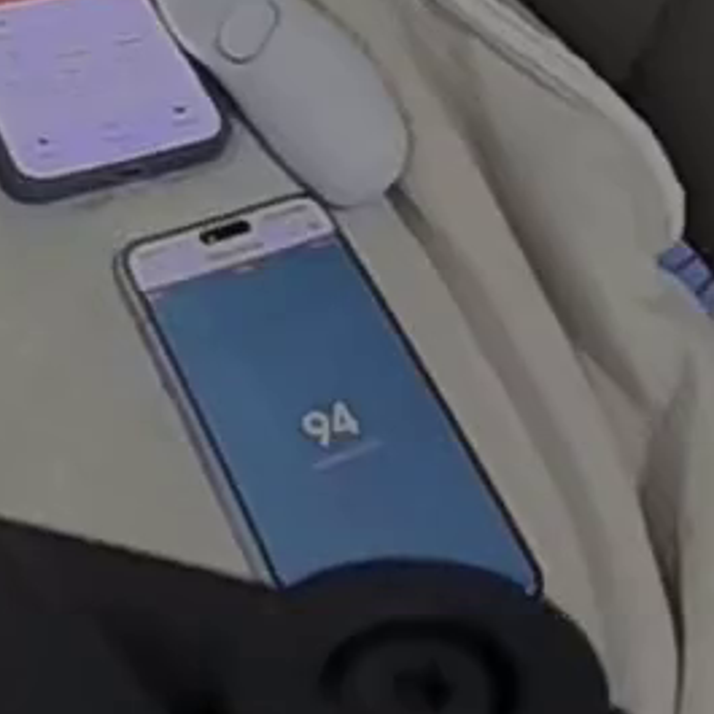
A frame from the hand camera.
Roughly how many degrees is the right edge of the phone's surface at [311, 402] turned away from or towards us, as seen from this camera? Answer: Away by 18 degrees.
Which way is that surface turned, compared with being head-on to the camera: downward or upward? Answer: Up.
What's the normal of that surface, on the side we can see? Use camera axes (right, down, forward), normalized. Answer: (0.27, -0.56, -0.78)
